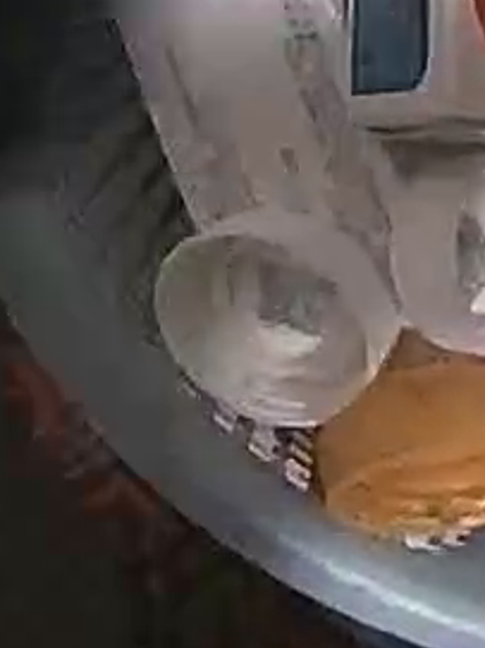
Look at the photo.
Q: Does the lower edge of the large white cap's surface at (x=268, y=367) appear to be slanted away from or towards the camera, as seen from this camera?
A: away from the camera
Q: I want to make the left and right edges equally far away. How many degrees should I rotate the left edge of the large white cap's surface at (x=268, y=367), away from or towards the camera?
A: turn it towards the camera by 15 degrees
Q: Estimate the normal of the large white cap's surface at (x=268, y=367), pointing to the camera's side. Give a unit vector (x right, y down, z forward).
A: x=-0.27, y=0.21, z=-0.94
